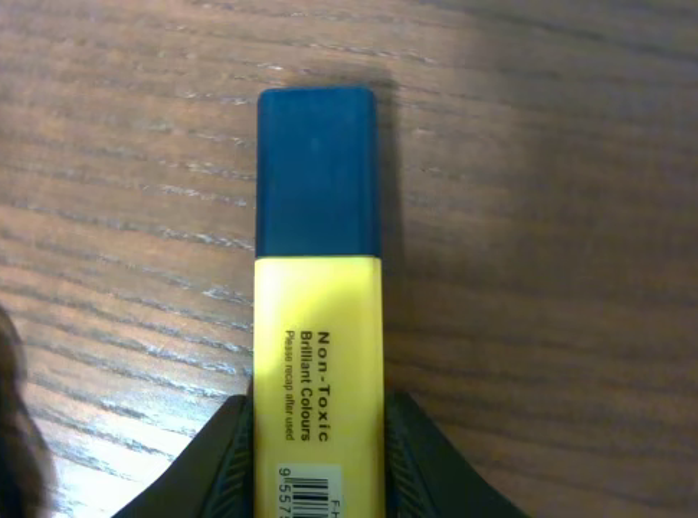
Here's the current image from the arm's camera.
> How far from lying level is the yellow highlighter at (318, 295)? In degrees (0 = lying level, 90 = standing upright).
0°
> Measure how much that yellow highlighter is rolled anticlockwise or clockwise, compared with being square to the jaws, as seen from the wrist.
0°
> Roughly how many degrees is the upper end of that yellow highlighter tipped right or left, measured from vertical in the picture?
0°
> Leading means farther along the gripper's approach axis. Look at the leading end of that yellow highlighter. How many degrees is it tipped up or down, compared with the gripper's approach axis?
59° up
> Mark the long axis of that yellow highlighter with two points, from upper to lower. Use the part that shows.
(319, 87) and (318, 517)
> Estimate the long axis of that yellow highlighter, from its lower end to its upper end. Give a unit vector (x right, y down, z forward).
x=0.00, y=-0.99, z=0.10
